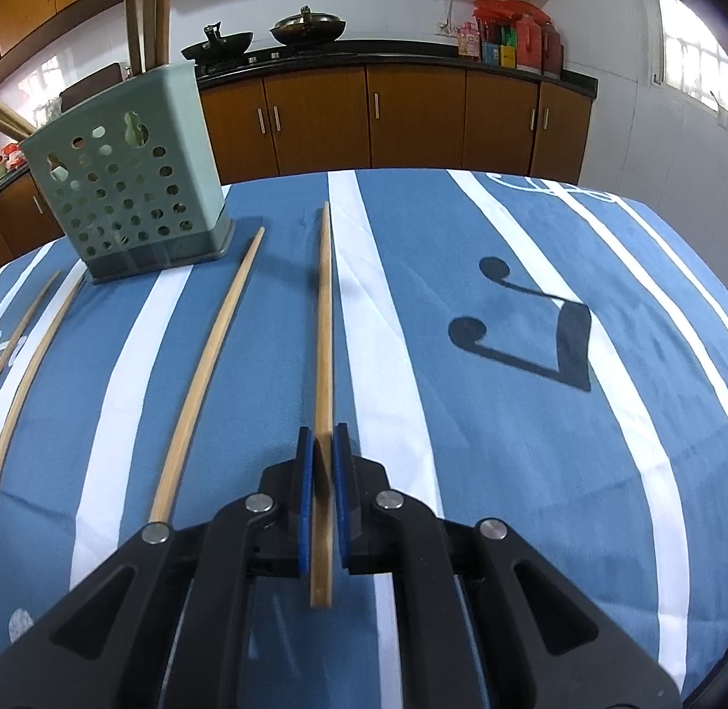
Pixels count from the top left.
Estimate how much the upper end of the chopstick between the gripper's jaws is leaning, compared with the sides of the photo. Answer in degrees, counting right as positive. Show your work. Ends: upper (326, 202); lower (322, 608)
Result: 0
